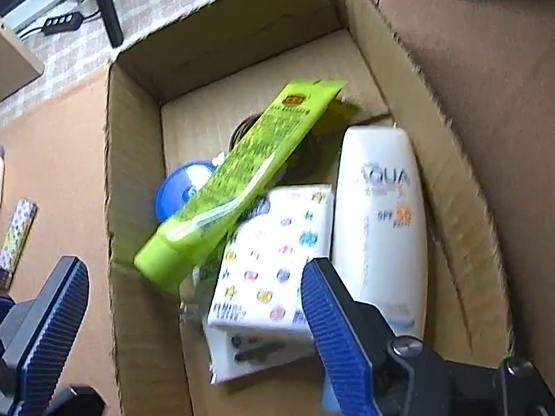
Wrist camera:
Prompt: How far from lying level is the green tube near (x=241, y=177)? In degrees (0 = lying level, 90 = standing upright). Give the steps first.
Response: Ends: lower (x=151, y=283); upper (x=327, y=69)
Axis, upper to lower (right, down, forward): (-0.58, 0.76, -0.30)
Up: (-0.30, -0.32, -0.90)
Result: 12 degrees

